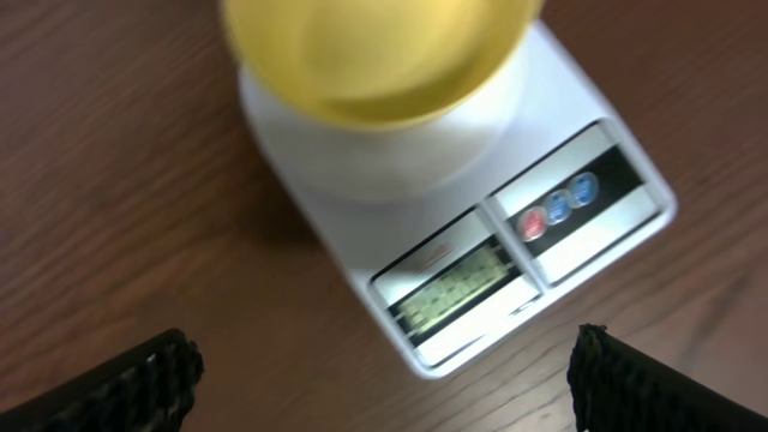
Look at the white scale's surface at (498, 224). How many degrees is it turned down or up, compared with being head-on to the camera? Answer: 1° down
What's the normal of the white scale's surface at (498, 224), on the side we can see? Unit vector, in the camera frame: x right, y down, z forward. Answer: x=-0.08, y=0.00, z=-1.00
